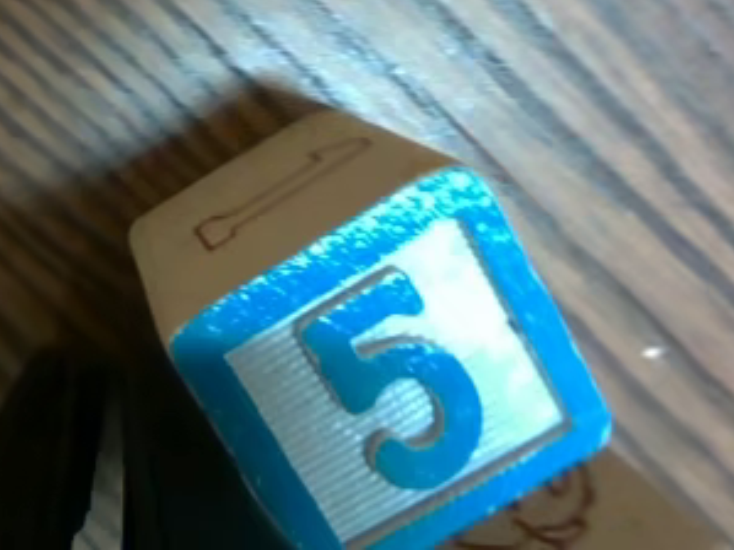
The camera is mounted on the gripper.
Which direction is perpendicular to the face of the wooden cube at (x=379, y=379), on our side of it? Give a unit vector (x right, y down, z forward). (0.34, 0.34, -0.88)
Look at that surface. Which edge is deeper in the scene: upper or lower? the lower edge
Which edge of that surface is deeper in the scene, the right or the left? the right edge
